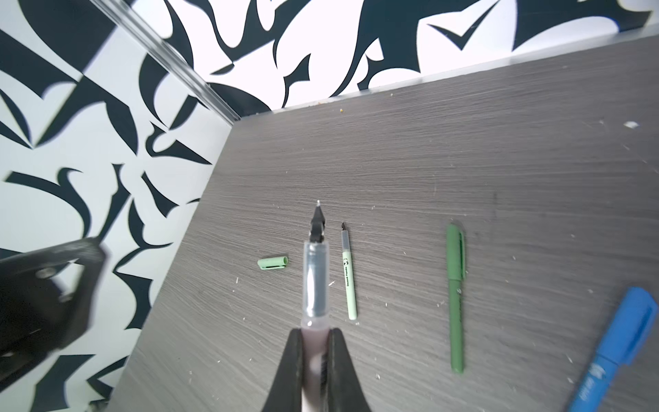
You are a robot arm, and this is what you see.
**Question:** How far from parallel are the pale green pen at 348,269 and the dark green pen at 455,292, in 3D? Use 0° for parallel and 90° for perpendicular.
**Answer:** 16°.

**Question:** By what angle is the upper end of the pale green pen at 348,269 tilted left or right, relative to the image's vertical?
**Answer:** Left by 6°.

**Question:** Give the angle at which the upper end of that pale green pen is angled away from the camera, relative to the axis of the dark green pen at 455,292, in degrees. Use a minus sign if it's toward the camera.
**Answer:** 7

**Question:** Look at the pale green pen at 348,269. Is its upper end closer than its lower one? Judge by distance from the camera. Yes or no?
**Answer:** No.

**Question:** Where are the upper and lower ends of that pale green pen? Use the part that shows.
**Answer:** 343,223 and 353,320

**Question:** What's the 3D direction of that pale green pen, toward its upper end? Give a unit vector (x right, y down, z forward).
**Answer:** (-0.07, -0.87, 0.48)

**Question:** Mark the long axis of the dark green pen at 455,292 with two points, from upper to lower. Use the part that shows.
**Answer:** 455,223 and 455,372

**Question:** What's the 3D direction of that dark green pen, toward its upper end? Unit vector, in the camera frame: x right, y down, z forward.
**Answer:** (0.18, -0.92, 0.36)

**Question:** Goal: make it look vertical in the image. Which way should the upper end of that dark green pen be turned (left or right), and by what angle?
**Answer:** 0°.

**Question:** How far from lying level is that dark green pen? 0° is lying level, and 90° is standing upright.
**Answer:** 1°.

